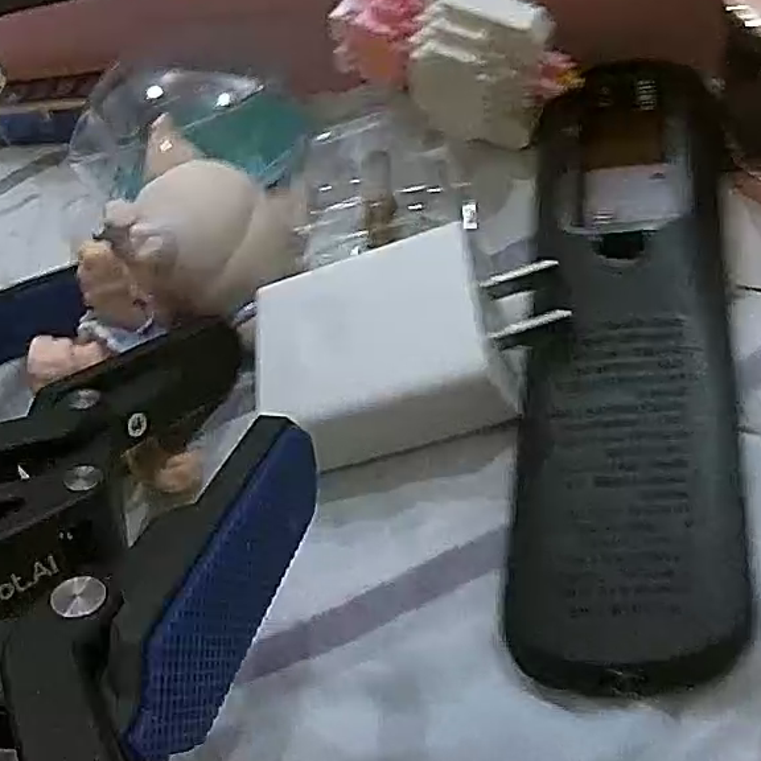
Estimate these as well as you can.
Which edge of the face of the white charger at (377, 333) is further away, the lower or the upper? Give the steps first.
Normal (right, down, forward): (-0.40, -0.41, -0.82)
Result: the upper edge
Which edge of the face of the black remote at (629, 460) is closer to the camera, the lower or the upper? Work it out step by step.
Normal (right, down, forward): (-0.36, -0.45, -0.82)
Result: the lower edge
